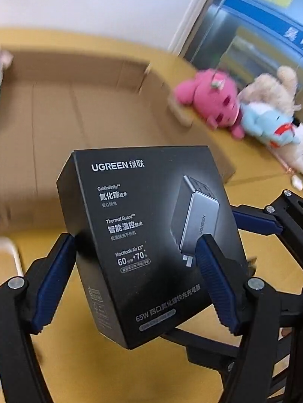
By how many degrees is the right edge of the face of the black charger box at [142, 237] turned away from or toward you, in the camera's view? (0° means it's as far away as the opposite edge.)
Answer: 30° away.
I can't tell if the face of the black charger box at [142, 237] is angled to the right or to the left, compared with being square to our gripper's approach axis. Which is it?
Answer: Right.
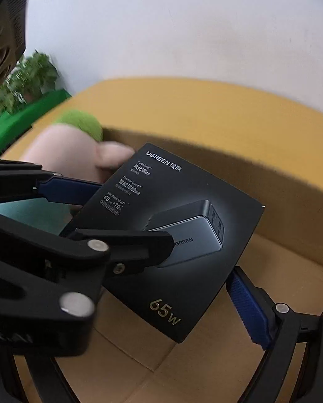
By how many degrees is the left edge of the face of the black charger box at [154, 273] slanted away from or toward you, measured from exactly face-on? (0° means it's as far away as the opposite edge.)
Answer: 6° away.
